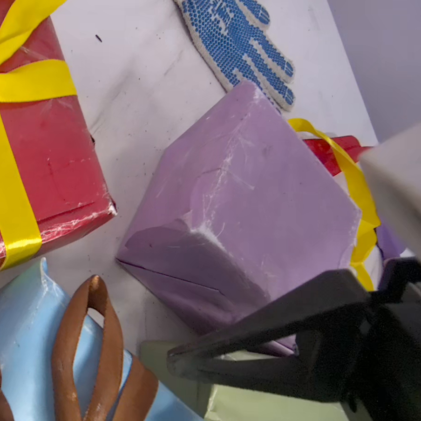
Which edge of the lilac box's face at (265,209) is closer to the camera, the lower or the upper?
the lower edge

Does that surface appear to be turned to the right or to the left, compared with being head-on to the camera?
to the right

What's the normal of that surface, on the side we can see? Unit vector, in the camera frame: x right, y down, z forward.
(0.77, -0.27, -0.58)

